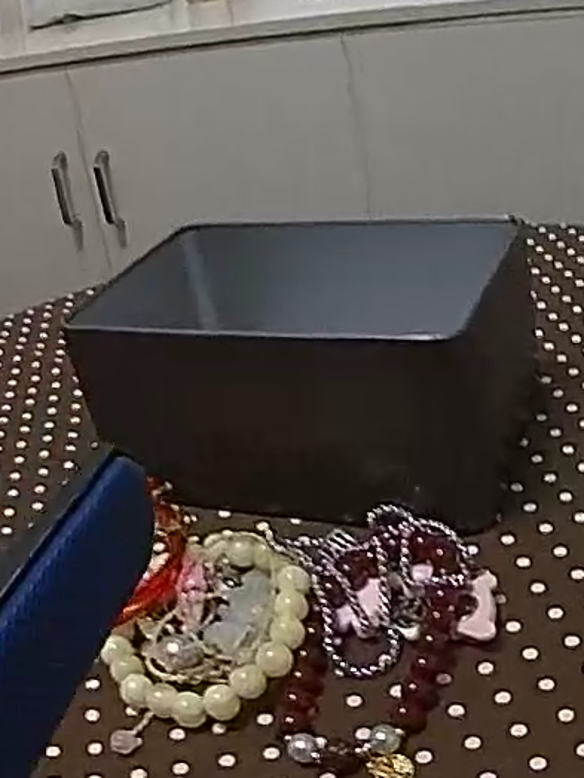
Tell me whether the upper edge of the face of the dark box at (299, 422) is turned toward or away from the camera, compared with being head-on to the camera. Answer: Toward the camera
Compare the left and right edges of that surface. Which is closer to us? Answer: The right edge
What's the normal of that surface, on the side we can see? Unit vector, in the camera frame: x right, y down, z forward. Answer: x=-0.38, y=0.52, z=-0.76
